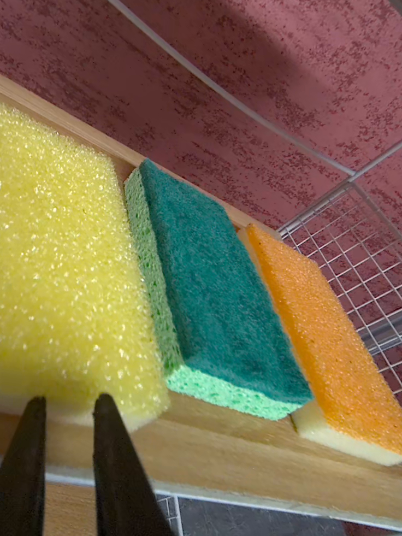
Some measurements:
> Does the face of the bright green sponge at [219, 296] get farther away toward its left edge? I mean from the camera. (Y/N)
N
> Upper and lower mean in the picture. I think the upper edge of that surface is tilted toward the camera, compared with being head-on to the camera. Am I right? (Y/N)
N
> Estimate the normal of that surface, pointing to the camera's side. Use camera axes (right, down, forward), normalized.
[0.71, -0.55, -0.45]
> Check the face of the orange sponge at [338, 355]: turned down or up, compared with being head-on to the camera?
Up
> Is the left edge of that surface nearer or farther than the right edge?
Nearer
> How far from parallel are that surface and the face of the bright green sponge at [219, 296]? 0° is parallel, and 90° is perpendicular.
1 deg
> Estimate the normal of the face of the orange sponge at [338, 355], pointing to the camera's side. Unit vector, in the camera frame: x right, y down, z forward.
[0.70, -0.54, -0.46]
